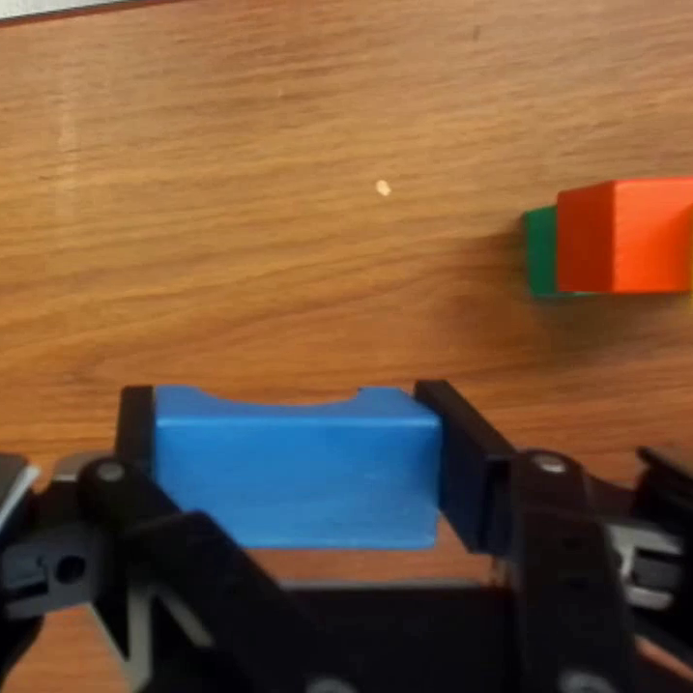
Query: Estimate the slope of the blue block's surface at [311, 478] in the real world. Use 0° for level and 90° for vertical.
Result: 1 deg
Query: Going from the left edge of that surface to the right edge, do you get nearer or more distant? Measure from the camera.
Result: More distant
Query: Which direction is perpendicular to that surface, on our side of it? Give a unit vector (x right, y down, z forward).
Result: [0.20, 0.07, -0.98]
